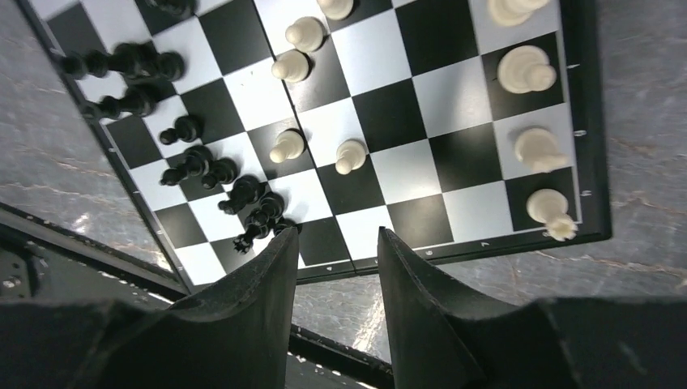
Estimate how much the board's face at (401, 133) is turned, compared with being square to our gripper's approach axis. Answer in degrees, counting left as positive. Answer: 15
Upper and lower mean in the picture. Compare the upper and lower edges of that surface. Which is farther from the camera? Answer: the lower edge
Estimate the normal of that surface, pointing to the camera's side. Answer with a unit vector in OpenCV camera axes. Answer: [-0.22, 0.41, -0.88]
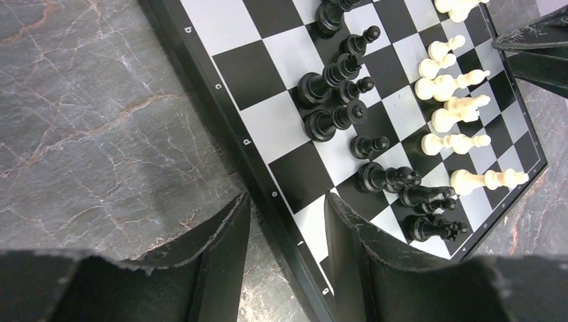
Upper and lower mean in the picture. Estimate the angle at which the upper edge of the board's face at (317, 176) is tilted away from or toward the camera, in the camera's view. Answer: 3 degrees away from the camera
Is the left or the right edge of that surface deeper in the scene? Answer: the right edge
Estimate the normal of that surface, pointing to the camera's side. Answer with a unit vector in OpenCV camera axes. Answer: [0.41, -0.10, -0.91]
